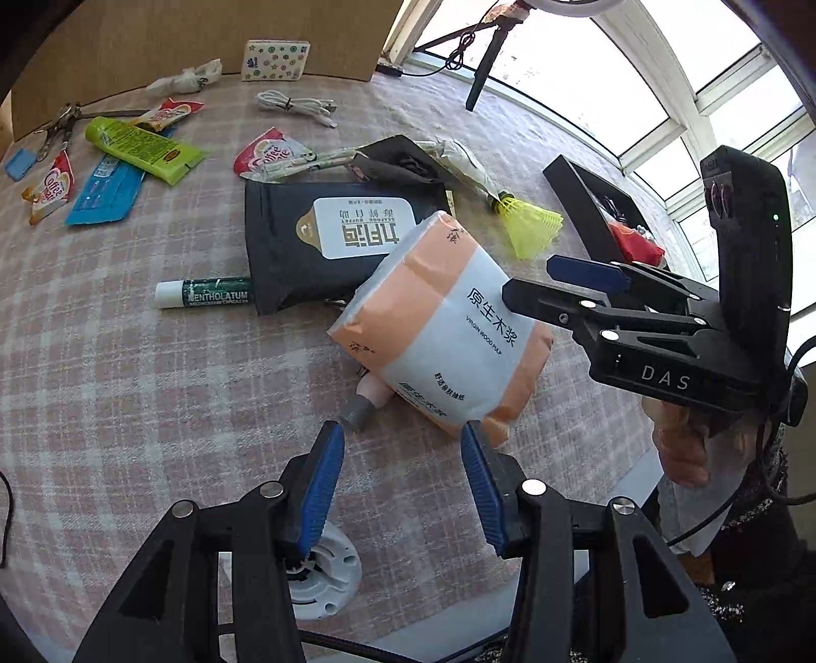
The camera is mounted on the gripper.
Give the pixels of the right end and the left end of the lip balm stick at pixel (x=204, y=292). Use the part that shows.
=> (x=253, y=289) and (x=155, y=297)
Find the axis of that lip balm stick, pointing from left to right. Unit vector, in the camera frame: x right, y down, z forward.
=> (0.89, -0.05, 0.45)
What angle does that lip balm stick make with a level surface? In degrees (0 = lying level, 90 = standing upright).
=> 0 deg.
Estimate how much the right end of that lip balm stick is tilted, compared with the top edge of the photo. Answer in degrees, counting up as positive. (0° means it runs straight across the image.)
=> 4
